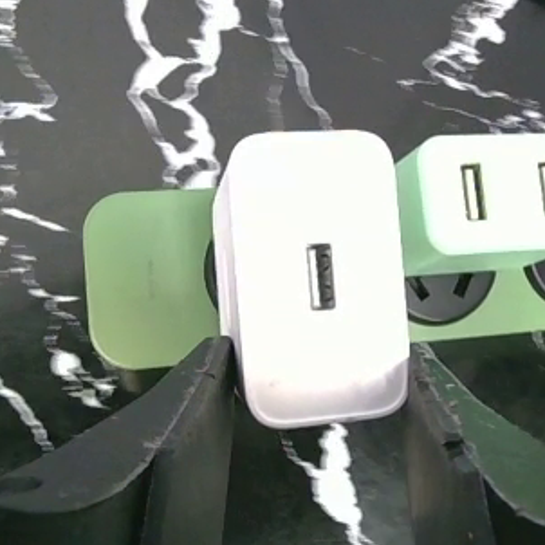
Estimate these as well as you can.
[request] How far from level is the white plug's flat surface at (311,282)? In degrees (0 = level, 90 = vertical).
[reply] 12 degrees
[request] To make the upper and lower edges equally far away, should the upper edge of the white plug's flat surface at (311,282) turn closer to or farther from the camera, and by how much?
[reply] turn it closer to the camera by 3 degrees
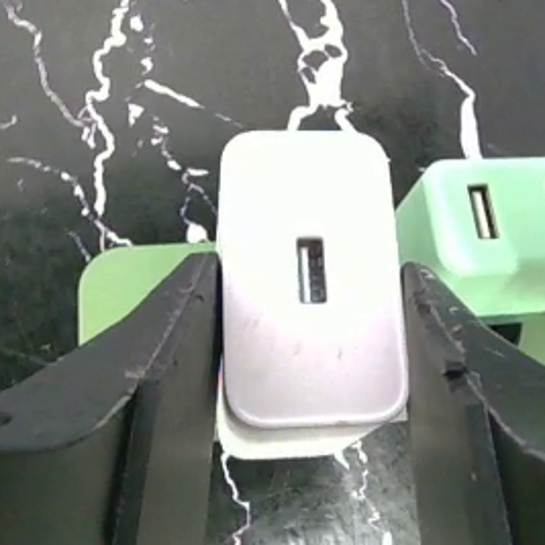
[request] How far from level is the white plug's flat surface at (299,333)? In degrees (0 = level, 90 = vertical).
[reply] 12 degrees
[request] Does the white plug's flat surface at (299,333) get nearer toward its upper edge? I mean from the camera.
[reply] no
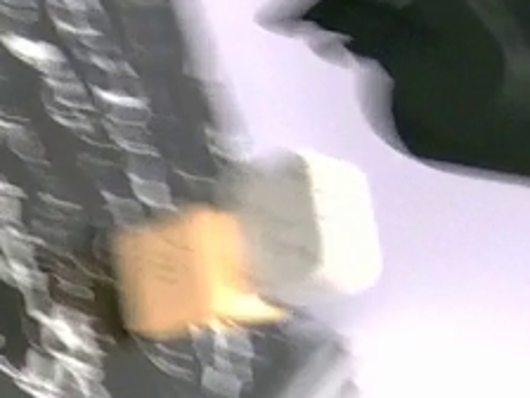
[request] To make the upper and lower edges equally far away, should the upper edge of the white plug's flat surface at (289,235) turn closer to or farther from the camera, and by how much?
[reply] turn it closer to the camera by 1 degree
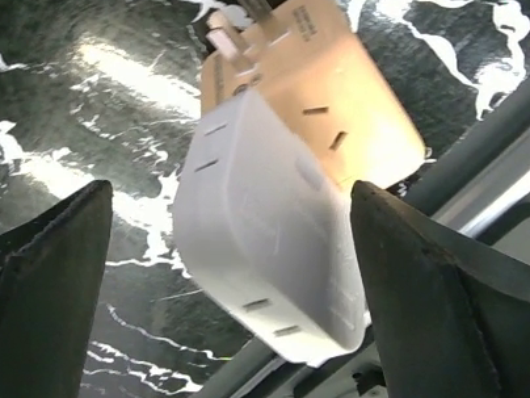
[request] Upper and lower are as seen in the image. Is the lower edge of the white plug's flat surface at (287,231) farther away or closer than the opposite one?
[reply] closer
